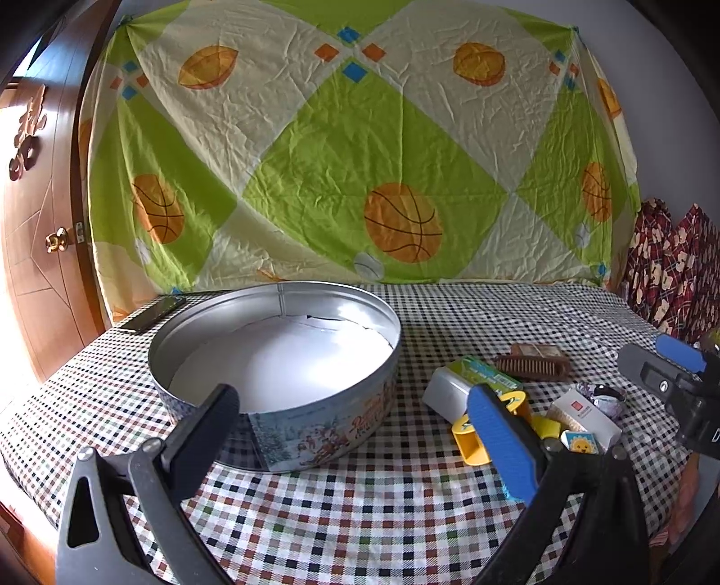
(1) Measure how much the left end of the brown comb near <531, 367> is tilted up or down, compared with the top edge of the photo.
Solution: 6 deg up
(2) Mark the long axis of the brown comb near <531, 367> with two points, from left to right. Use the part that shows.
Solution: <494, 363> and <568, 371>
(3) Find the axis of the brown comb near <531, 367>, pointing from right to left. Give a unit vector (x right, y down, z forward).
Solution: [-0.96, -0.11, 0.27]
